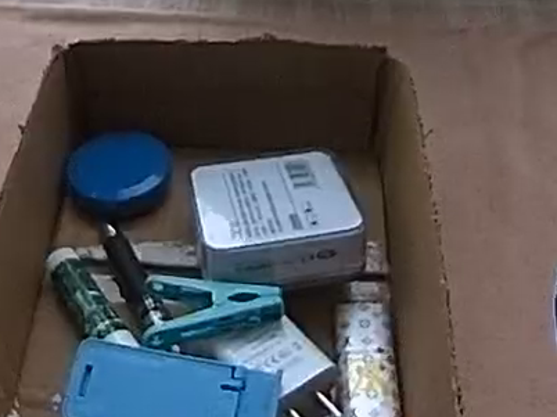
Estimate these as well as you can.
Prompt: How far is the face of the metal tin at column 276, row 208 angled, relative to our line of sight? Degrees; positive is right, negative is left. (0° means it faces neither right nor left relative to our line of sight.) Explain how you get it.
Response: Normal (right, down, forward): [-0.03, -0.82, -0.57]
Result: -3

